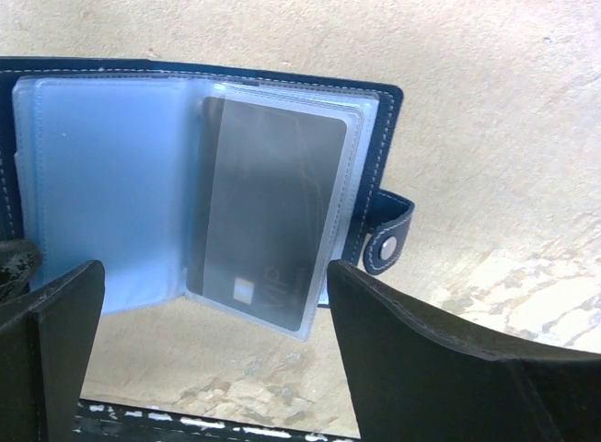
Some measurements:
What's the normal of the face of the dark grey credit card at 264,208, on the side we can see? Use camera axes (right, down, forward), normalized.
x=-0.23, y=0.30, z=-0.92

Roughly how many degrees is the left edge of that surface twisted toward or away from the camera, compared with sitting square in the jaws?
Away from the camera by 24°.

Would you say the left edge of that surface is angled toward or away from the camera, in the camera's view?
Away from the camera.

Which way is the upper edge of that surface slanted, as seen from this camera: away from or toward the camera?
Toward the camera.

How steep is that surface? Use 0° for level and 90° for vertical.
26°.

